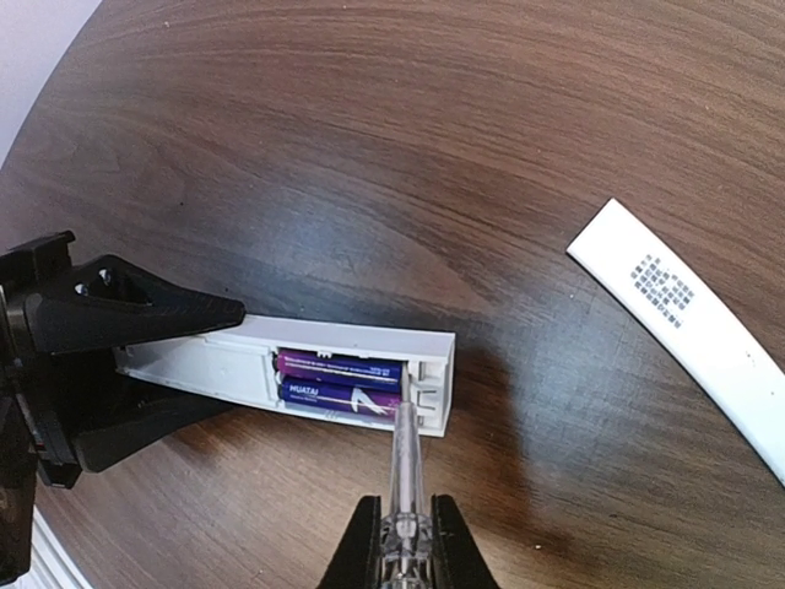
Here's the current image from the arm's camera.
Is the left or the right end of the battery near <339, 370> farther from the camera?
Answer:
Left.
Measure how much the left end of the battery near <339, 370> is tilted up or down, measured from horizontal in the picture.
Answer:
Up by 8°.
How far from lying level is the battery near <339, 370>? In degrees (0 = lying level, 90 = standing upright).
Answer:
4°.
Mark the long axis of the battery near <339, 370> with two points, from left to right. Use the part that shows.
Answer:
<276, 361> and <402, 378>
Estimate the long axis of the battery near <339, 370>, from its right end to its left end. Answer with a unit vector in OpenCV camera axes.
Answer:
x=-0.97, y=-0.07, z=0.24
